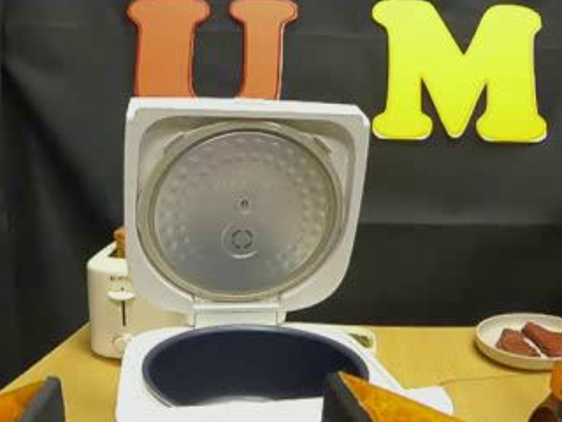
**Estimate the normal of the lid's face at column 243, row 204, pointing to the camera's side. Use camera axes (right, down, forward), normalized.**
[0.19, 0.37, -0.91]

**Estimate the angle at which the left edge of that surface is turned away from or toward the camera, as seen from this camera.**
7° toward

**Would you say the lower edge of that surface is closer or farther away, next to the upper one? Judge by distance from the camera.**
Farther away

